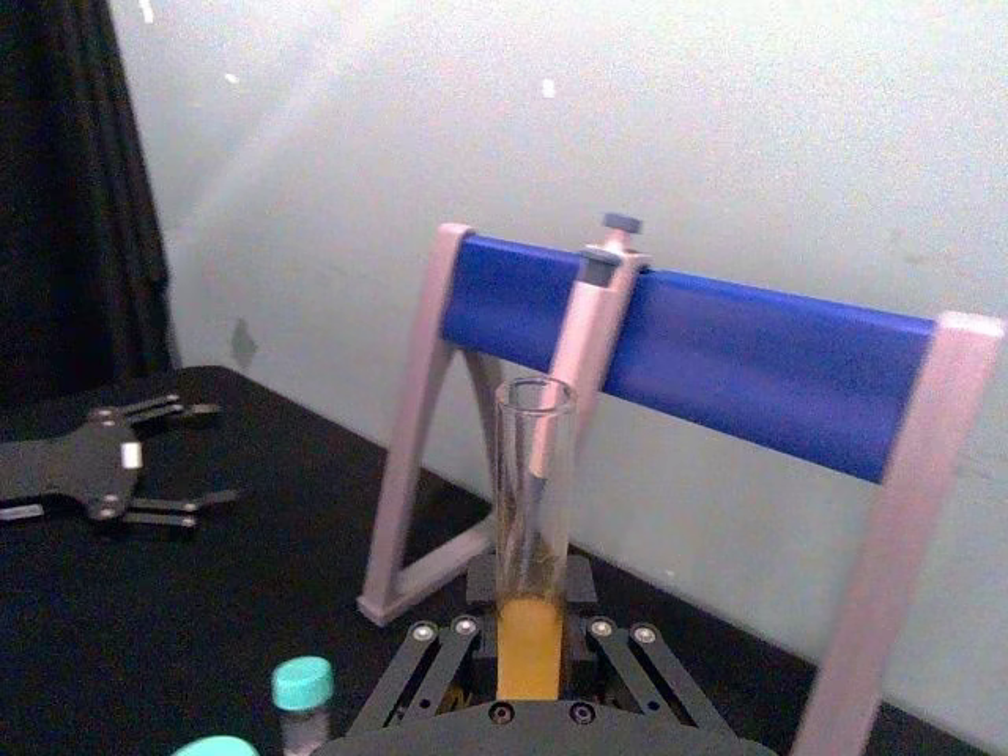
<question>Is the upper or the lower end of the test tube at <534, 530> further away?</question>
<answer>Lower</answer>
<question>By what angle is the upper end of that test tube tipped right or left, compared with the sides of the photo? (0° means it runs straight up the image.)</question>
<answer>3 deg right</answer>
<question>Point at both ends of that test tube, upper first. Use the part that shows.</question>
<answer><542, 377> and <525, 700></answer>
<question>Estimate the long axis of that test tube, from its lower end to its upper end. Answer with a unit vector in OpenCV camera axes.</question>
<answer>[0.02, -0.92, -0.38]</answer>
